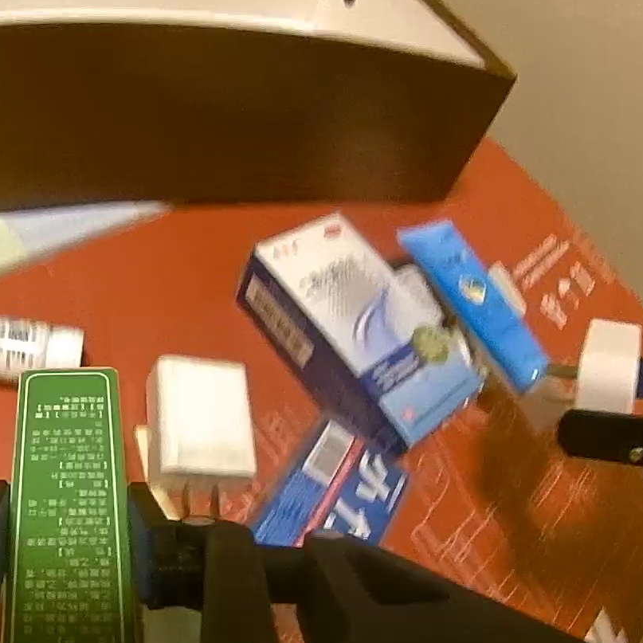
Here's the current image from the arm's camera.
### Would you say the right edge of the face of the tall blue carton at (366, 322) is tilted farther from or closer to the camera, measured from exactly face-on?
Farther

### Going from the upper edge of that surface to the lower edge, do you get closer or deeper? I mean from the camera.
Closer

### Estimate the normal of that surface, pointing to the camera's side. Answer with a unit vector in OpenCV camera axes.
x=0.37, y=-0.57, z=-0.73

